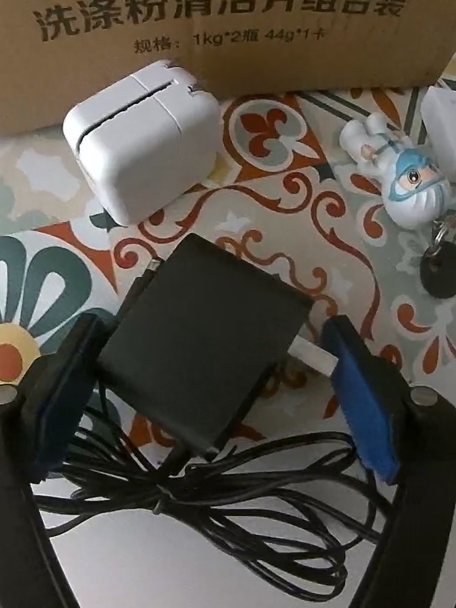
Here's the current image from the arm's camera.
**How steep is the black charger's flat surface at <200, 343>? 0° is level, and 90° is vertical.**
4°

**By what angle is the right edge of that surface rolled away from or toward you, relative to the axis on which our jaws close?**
toward by 4°

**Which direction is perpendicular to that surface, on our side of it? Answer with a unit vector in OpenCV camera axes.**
x=-0.02, y=-0.20, z=-0.98

